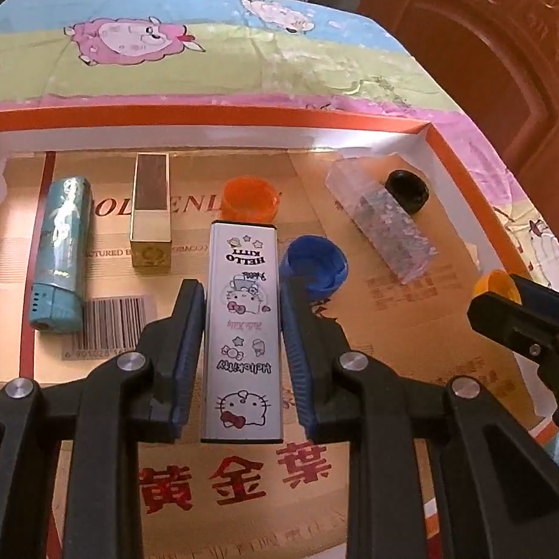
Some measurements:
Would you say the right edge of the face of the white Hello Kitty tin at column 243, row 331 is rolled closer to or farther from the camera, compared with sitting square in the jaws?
Farther
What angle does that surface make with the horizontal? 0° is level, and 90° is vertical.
6°
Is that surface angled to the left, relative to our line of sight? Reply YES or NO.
NO
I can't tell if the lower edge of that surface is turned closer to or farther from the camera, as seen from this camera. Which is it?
Closer
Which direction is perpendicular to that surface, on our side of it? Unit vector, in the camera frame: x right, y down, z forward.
x=0.23, y=-0.42, z=-0.88
